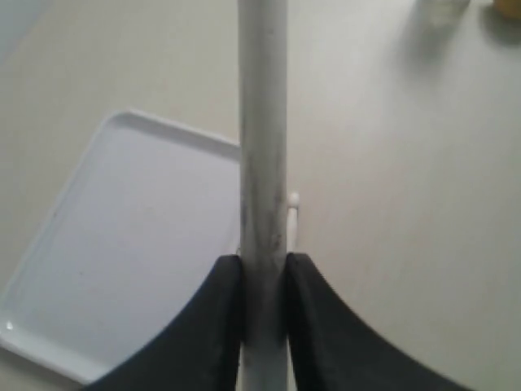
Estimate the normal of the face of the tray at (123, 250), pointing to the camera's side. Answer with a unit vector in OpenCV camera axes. x=-0.03, y=-0.37, z=-0.93
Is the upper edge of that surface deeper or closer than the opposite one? Deeper.
